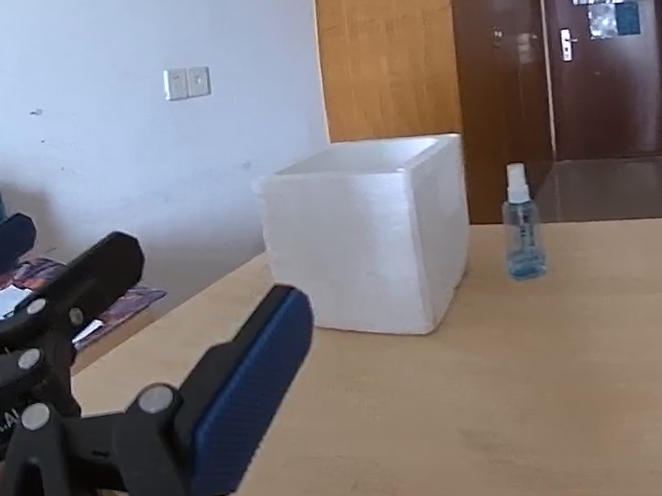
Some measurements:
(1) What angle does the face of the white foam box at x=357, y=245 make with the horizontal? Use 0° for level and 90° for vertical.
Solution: 89°
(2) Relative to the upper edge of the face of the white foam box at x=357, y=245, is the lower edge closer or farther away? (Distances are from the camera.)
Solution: farther away
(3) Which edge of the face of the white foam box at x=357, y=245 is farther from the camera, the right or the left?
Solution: the left edge
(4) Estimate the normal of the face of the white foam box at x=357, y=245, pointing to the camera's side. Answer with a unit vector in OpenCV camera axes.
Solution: [-0.48, 0.39, -0.79]
